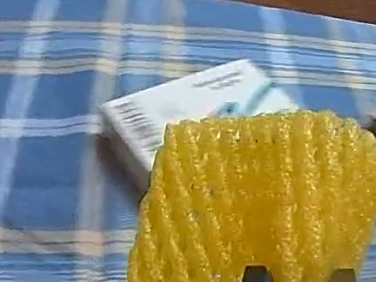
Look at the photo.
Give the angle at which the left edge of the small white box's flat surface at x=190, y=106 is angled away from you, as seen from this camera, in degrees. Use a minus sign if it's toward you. -10
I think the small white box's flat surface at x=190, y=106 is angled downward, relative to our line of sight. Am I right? No.
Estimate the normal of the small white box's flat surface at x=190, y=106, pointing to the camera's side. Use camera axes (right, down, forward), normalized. [0.11, -0.69, -0.72]
